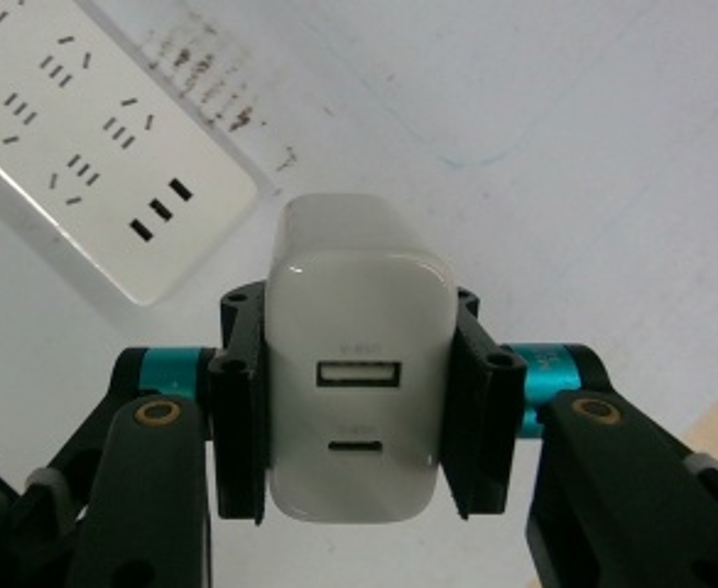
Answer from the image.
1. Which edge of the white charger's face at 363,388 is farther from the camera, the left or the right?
The right edge
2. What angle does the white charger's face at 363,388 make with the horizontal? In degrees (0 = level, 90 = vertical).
13 degrees
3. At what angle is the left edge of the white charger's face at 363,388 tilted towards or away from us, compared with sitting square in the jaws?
Towards us by 1 degree
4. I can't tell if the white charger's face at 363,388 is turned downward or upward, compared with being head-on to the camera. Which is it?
Downward
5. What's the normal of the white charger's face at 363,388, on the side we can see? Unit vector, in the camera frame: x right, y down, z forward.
x=0.14, y=0.31, z=-0.94
